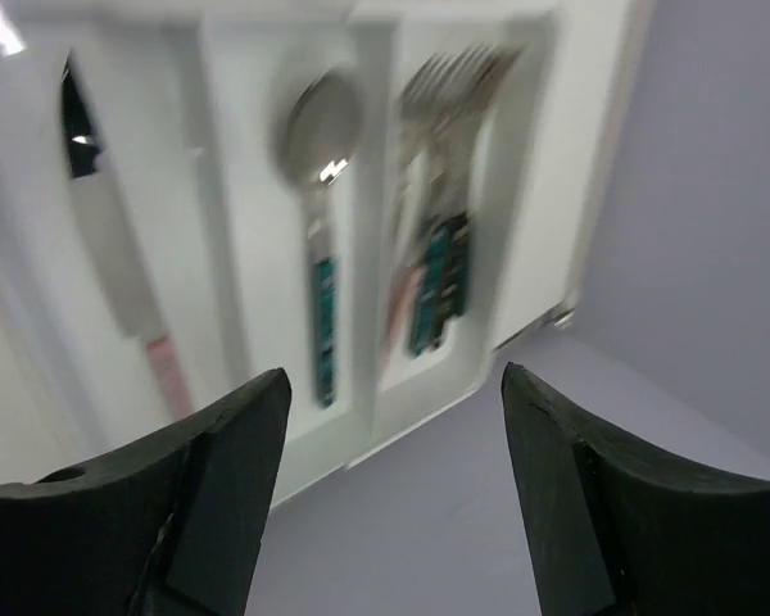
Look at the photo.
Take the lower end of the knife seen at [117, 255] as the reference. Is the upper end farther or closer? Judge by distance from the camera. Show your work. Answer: Ends: upper [43, 61]; lower [180, 418]
Axis, lower to upper (right, down, forward): [0.01, -0.78, -0.62]
Result: Closer.
